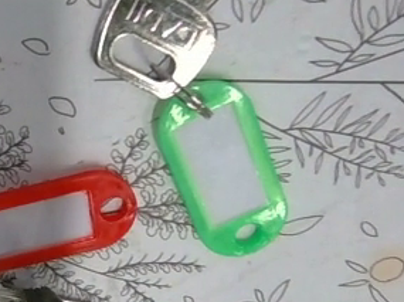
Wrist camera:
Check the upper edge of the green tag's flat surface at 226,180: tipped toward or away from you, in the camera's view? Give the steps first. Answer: Normal (right, down, forward): [0.28, 0.36, -0.89]
Result: toward me
